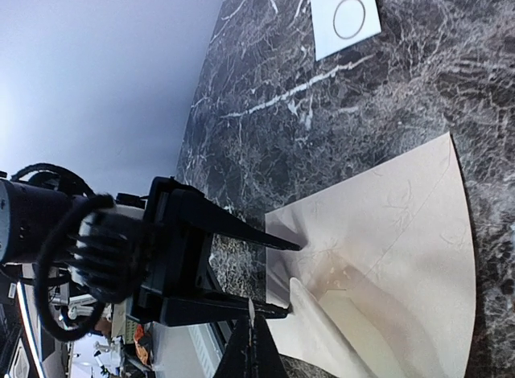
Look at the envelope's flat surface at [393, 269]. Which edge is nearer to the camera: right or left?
Right.

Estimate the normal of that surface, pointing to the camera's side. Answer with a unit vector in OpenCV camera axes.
[-0.87, -0.16, -0.46]

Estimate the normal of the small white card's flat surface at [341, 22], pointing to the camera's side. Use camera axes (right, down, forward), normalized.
[-0.89, 0.05, -0.45]

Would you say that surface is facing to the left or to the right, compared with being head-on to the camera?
Left.

